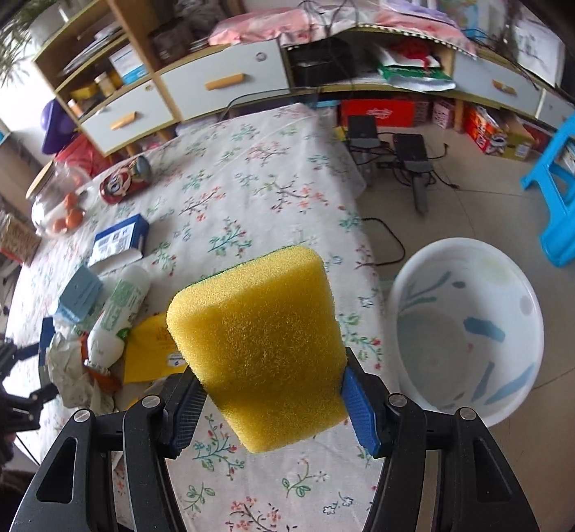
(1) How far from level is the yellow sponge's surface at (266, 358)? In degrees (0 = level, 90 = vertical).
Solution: 45°
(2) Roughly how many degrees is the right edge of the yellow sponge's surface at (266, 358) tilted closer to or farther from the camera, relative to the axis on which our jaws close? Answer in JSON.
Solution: {"direction": "farther", "degrees": 8}
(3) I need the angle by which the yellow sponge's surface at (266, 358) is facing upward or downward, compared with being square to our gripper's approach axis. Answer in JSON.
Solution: {"direction": "down", "degrees": 1}
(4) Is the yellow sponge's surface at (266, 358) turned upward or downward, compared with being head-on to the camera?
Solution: down
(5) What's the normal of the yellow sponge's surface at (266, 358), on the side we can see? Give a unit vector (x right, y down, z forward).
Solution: [0.19, 0.19, -0.96]
